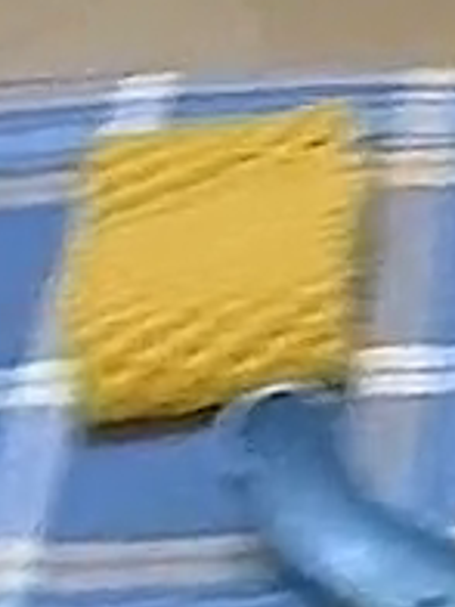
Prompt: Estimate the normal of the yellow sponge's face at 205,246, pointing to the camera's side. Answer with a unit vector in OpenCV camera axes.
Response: x=-0.13, y=-0.85, z=-0.51

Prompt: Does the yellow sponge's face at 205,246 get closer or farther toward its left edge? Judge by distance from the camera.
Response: Farther.

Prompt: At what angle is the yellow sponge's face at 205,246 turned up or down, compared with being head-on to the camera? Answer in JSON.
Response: {"direction": "up", "degrees": 61}

